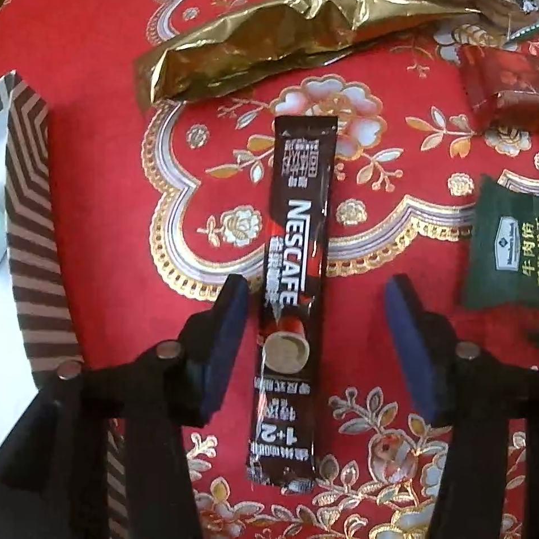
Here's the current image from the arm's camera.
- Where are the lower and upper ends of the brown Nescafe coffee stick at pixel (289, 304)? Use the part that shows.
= (277, 490) and (305, 114)
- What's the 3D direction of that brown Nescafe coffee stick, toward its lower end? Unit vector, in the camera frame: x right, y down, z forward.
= [-0.10, 0.99, -0.11]
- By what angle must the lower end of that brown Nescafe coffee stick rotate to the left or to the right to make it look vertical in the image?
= turn it right by 4 degrees
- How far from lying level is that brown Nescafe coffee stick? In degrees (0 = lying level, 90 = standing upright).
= 0 degrees
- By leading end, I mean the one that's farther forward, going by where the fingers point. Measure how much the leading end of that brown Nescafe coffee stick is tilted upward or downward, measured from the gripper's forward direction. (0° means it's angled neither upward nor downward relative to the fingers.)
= up by 55 degrees
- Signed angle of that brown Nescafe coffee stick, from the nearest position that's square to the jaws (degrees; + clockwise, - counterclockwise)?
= 5
